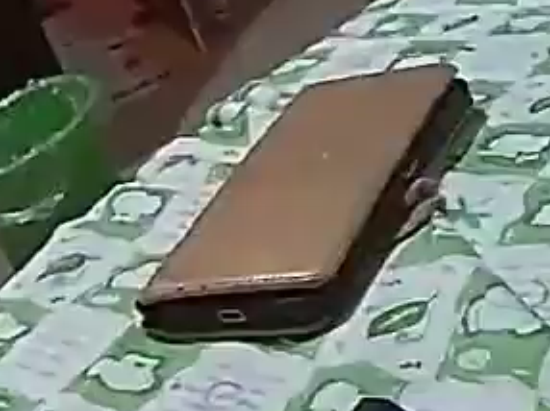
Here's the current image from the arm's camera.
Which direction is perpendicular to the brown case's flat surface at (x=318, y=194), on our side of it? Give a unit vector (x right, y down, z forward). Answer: [-0.34, -0.85, -0.41]
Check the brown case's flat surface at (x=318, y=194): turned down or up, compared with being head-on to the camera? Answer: up
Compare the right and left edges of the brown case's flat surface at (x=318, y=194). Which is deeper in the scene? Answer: left
